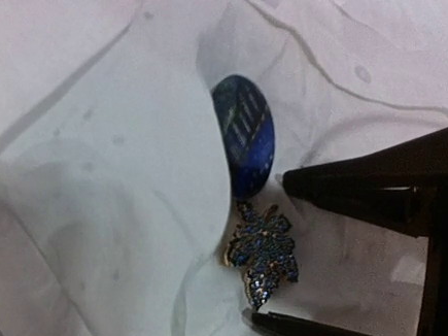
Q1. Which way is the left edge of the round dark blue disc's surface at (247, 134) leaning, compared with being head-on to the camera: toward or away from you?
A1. Toward me.

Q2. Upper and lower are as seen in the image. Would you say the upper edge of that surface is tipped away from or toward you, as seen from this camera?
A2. Away from me.

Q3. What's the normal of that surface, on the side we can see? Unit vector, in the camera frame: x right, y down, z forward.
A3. (0.59, -0.09, -0.80)

